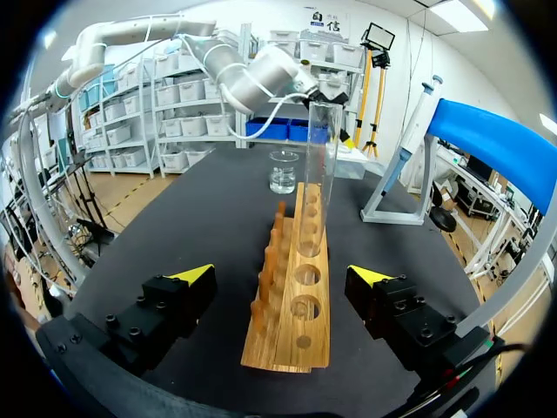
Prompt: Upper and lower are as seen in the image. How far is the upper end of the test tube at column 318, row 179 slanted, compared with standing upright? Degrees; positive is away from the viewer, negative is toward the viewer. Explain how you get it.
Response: Ends: upper column 326, row 103; lower column 307, row 256
Axis, lower to upper (right, down, forward): (0.03, -0.86, -0.52)
Up: (0.04, -0.82, -0.58)
Result: 4

